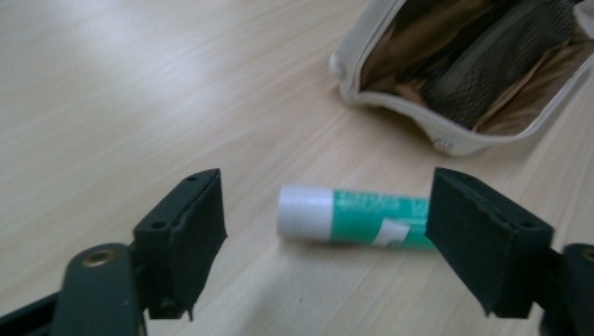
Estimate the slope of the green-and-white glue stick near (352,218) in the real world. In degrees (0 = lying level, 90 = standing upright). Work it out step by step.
Ends: left (277,211); right (434,224)
Axis, right to left (right, down, forward): (-1.00, -0.08, 0.02)
Up: (0.00, -0.59, -0.81)
Result: 2°

